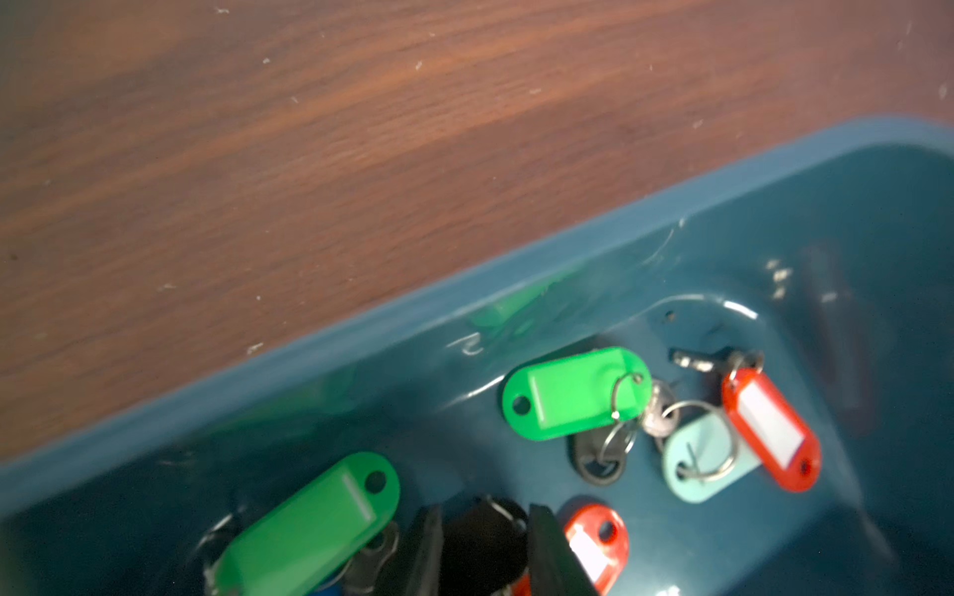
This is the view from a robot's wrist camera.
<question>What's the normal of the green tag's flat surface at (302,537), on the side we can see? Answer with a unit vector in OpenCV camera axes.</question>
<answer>x=0.15, y=-0.29, z=-0.95</answer>
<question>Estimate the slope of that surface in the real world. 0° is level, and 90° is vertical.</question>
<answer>3 degrees.</answer>
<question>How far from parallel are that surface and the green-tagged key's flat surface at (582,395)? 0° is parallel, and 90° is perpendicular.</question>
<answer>6 degrees.</answer>
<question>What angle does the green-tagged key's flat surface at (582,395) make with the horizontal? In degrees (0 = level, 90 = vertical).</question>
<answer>3 degrees.</answer>
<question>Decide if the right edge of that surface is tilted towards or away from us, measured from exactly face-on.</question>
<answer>Away.</answer>
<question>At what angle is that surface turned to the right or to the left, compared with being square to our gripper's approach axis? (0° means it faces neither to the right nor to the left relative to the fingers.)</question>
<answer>7 degrees right.</answer>
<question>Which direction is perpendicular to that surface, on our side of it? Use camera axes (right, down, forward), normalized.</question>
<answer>x=0.10, y=-0.20, z=-0.97</answer>
